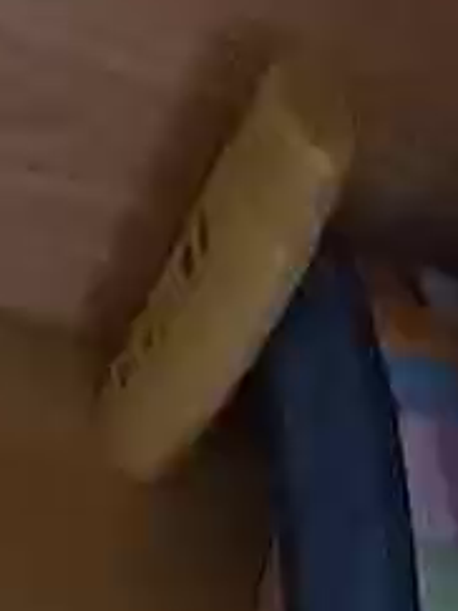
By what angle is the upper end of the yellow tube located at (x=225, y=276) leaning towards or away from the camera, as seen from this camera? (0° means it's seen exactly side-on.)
30° towards

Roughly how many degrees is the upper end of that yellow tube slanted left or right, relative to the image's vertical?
27° right

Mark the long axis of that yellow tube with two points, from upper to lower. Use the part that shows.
(x=318, y=73) and (x=118, y=471)

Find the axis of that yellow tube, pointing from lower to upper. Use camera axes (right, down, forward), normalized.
[0.42, -0.75, -0.51]

